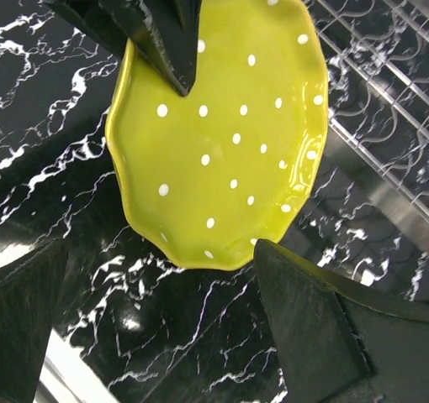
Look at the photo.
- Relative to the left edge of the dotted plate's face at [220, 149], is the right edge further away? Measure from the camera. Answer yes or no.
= Yes.
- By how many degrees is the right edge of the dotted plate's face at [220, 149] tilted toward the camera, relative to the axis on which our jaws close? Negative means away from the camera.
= -34
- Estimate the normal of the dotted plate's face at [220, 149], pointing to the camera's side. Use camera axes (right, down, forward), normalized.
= [0.68, 0.21, -0.71]
